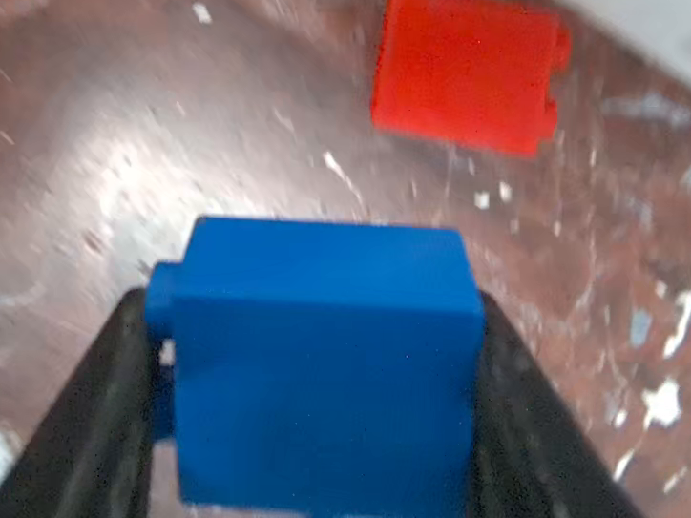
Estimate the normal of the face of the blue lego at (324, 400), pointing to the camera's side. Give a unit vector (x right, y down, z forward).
(0.00, 0.55, -0.84)
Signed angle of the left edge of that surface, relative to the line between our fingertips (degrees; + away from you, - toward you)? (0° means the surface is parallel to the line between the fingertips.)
4
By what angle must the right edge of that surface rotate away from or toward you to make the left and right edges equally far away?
turn it away from me by 2°
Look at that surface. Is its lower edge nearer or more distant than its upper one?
more distant
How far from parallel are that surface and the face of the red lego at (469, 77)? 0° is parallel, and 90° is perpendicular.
5°
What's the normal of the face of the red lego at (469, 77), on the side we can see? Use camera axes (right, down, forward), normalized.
(-0.01, 0.47, -0.88)
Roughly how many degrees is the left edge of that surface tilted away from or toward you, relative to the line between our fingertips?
away by 5°
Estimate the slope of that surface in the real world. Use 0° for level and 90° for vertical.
1°
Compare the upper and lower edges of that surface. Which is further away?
lower
